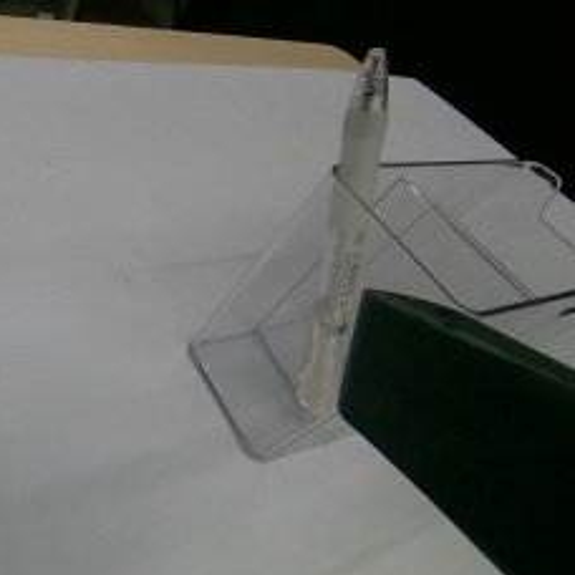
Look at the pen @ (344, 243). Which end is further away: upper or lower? Lower
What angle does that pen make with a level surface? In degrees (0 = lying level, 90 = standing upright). 54°
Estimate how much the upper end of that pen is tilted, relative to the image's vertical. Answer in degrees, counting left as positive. -10
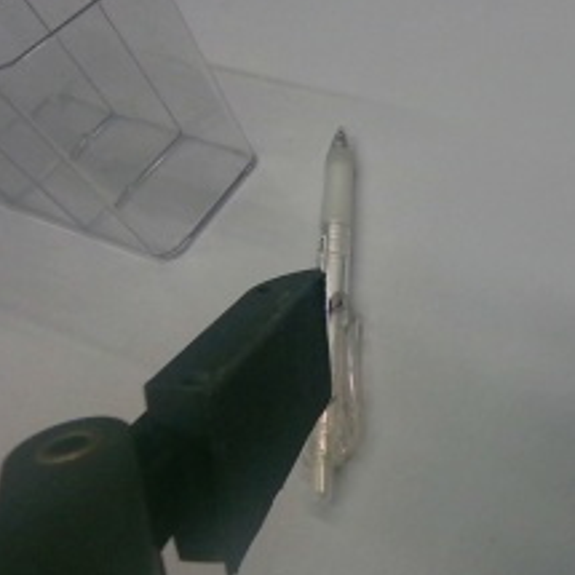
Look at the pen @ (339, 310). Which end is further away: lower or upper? Upper
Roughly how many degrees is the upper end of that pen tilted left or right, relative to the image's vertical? Left by 1°
